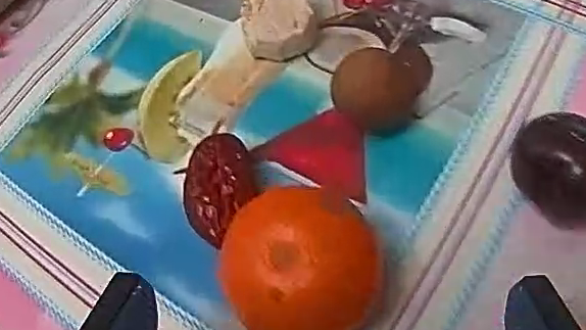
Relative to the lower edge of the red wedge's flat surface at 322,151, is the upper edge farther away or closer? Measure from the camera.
farther away
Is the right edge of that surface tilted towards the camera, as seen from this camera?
yes
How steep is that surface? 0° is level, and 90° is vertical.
1°
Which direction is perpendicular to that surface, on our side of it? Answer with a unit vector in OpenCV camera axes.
(-0.16, -0.50, -0.85)
